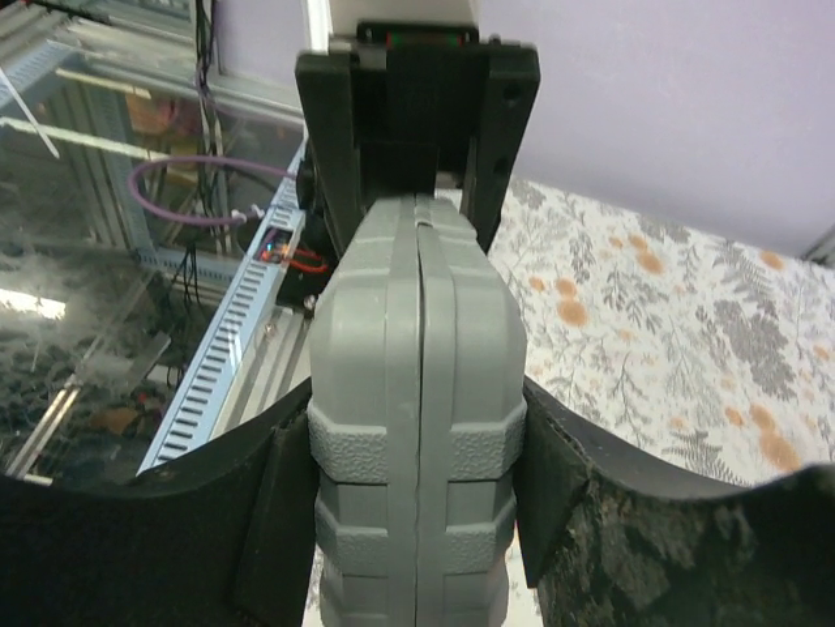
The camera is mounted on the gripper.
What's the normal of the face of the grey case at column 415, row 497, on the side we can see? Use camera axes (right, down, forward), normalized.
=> x=0.02, y=0.29, z=-0.96
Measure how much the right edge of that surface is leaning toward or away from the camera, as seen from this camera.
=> away by 1 deg
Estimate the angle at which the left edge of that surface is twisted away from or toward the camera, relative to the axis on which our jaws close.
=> toward by 2 deg
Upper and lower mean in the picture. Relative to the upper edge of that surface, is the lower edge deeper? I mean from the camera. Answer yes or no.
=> yes
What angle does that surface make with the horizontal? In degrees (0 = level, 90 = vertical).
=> 56 deg
